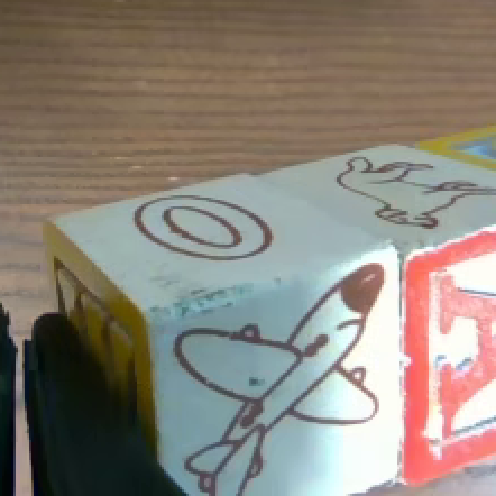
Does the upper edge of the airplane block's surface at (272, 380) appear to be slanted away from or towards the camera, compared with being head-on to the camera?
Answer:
Towards the camera
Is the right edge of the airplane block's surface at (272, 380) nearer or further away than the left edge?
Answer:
Further away
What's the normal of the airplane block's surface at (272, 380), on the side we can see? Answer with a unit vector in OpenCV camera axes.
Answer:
(0.55, 0.32, -0.77)
